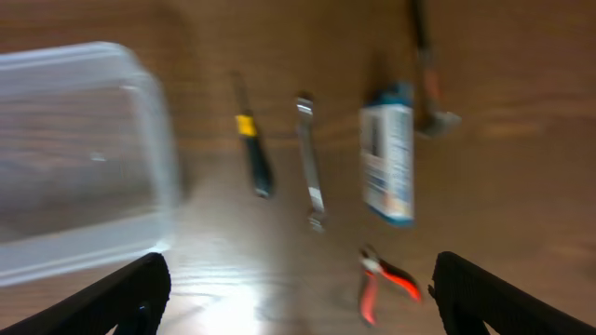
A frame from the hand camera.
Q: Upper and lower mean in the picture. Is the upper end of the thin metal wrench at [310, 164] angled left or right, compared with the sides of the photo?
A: left
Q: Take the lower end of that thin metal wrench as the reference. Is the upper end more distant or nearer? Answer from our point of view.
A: nearer
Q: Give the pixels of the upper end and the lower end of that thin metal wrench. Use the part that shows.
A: [300, 96] and [320, 232]
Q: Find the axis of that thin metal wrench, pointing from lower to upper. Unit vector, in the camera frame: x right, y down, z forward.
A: [-0.15, -0.98, -0.14]
